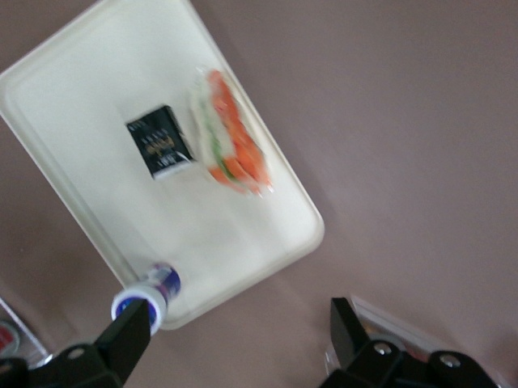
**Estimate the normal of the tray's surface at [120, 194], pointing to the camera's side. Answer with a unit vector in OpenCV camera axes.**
(-0.03, 0.14, -0.99)

